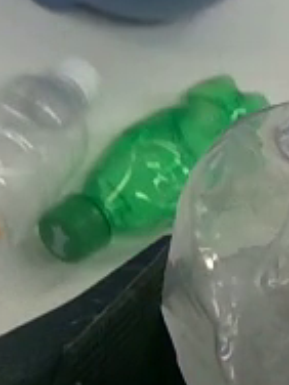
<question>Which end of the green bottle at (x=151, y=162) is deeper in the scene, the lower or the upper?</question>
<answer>Upper.</answer>
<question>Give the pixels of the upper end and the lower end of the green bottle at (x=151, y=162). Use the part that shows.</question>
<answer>(x=240, y=73) and (x=57, y=257)</answer>
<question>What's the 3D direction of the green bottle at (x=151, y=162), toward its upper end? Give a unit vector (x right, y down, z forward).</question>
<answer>(0.55, -0.60, 0.58)</answer>
